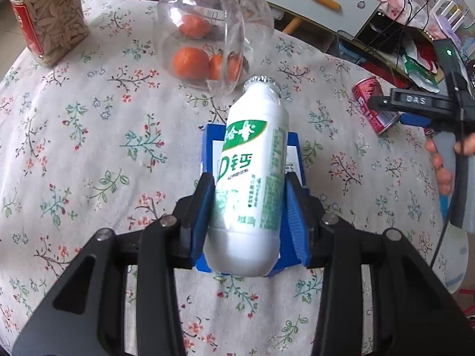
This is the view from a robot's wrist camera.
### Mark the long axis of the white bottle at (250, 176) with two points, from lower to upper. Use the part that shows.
(237, 275) and (262, 75)

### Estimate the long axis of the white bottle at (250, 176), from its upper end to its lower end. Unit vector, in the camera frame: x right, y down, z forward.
x=-0.14, y=0.95, z=-0.28

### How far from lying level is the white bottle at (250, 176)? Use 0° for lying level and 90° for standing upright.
2 deg.

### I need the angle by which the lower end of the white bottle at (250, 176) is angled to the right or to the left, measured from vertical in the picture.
7 deg left.

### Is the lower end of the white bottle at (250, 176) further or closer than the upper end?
Closer.

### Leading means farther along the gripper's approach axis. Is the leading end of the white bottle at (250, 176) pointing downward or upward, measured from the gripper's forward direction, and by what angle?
44 deg up.

